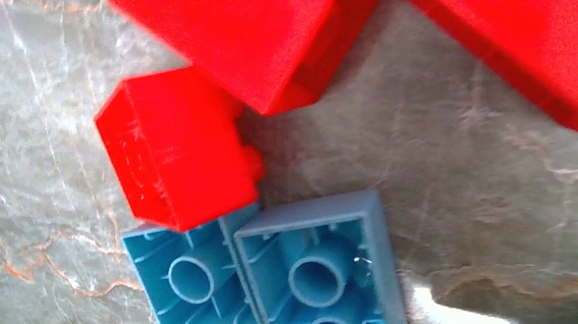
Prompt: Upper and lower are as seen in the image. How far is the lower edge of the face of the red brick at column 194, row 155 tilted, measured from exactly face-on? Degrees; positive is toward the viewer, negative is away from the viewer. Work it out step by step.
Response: Normal (right, down, forward): x=0.56, y=-0.07, z=-0.83
Result: 5

